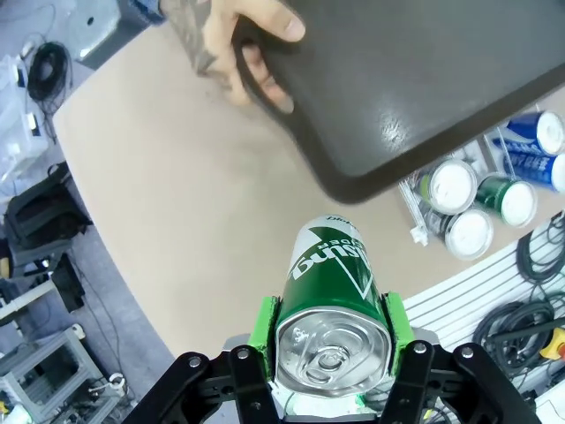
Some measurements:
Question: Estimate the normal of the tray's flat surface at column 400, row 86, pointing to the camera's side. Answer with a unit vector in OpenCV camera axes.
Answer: [-0.14, 0.24, -0.96]

